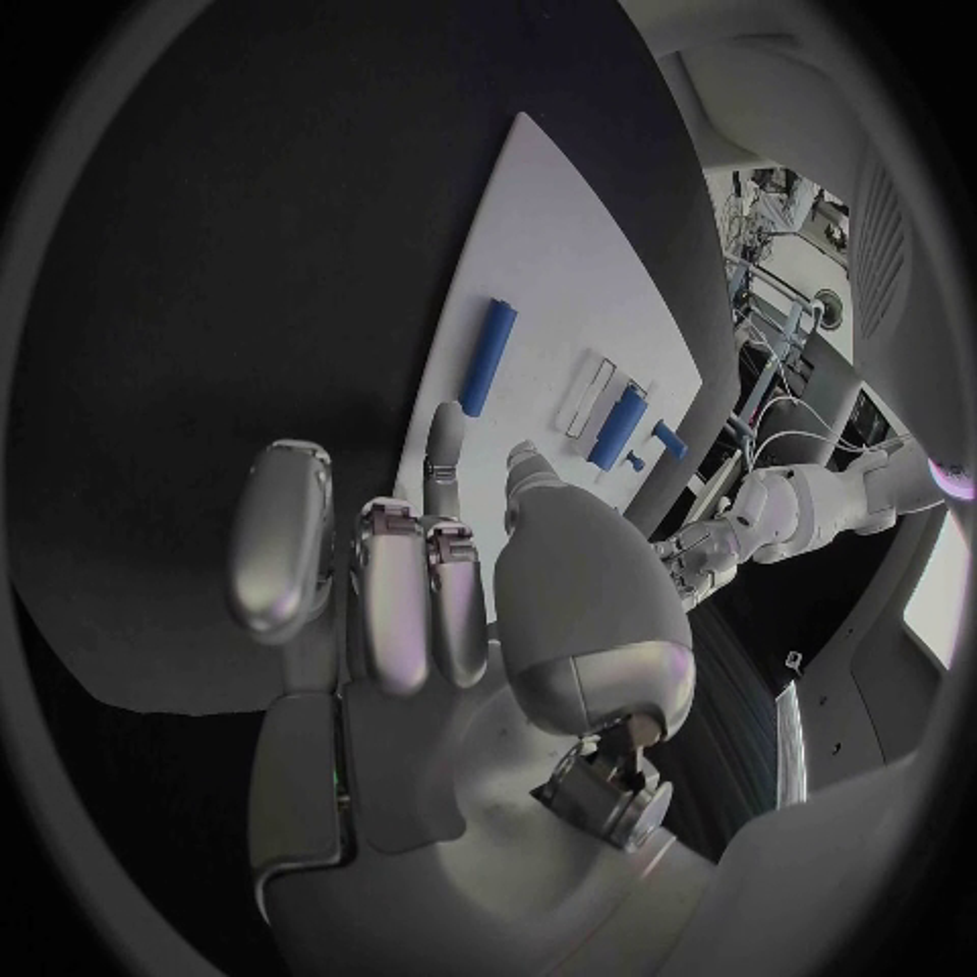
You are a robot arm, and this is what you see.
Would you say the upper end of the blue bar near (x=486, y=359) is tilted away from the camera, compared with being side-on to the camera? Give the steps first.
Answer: Ends: upper (x=505, y=303); lower (x=468, y=415)
Axis, lower to upper (right, down, forward): x=0.38, y=-0.77, z=-0.51
Result: nope
